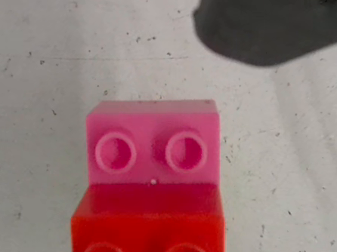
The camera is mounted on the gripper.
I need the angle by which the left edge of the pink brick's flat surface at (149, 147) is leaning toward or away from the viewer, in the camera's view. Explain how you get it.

Normal (right, down, forward): (0.00, 0.07, -1.00)
Result: away by 2 degrees

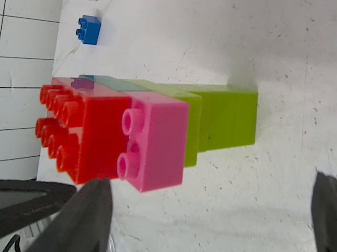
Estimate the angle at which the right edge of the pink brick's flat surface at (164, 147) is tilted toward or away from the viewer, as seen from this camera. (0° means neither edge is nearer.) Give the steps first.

Normal (right, down, forward): (0.50, 0.22, -0.84)
Result: away by 30 degrees

